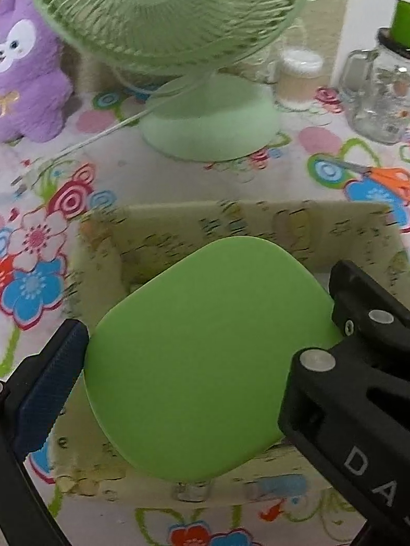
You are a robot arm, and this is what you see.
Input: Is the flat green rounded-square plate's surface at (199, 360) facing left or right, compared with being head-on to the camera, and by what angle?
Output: 9° left
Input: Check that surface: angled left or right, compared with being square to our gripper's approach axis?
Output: left
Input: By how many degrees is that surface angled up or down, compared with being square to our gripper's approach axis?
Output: 43° up
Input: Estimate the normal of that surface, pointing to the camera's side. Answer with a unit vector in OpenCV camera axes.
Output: (-0.14, -0.34, -0.93)
